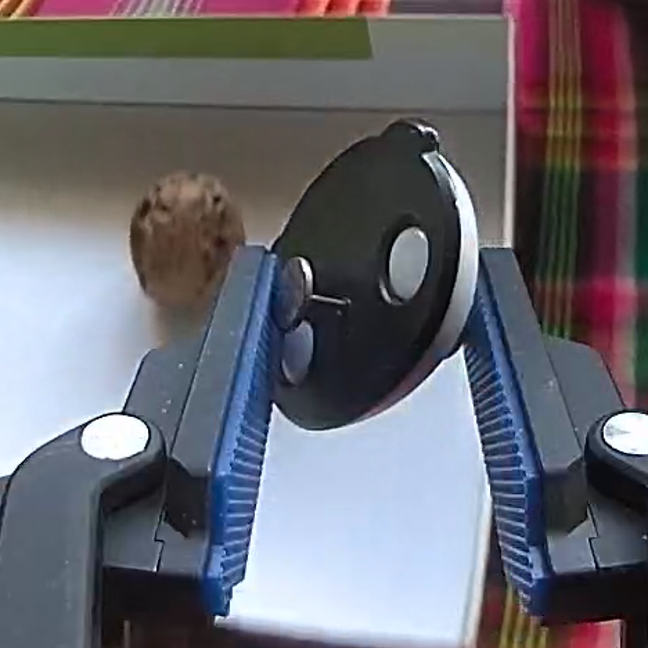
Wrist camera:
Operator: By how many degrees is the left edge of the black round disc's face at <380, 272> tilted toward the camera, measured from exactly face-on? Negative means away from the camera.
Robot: -50
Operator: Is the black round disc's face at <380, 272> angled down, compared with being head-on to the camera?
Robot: no
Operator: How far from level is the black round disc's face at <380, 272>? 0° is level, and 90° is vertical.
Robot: 43°
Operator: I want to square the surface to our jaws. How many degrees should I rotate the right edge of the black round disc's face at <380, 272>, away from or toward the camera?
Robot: turn it 50° away from the camera
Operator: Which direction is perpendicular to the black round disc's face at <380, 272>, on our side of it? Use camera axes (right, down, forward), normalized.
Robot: [-0.79, -0.17, -0.60]
